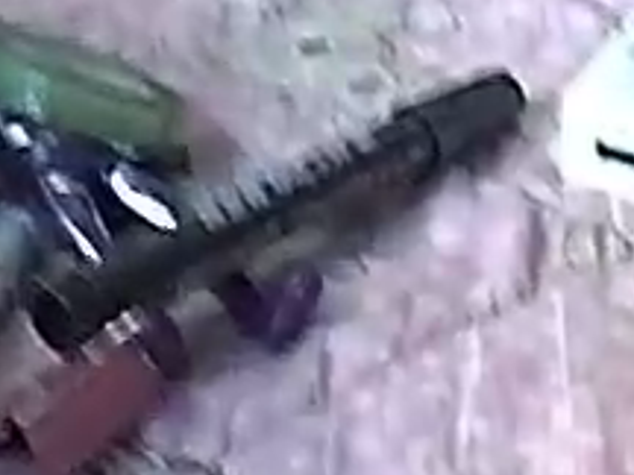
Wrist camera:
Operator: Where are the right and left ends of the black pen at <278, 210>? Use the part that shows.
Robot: <527, 100> and <29, 323>
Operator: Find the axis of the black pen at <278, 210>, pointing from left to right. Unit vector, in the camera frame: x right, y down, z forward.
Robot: [0.68, -0.32, 0.66]
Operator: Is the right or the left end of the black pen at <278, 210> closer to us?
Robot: left
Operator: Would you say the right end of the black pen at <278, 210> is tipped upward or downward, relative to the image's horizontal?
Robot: up
